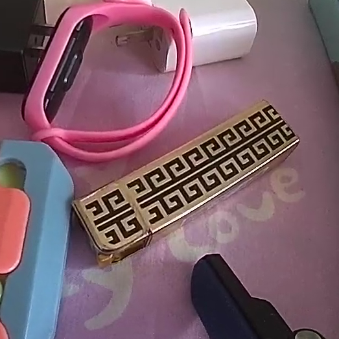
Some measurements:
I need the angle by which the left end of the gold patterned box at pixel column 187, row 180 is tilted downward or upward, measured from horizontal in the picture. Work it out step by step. Ends: left column 84, row 237; right column 286, row 118
Result: downward by 31 degrees
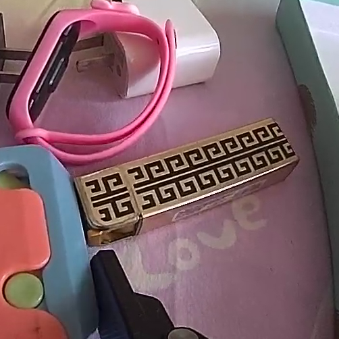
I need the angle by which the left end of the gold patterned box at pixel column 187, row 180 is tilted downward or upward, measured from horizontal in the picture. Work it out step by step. Ends: left column 80, row 216; right column 292, row 141
Result: downward by 19 degrees
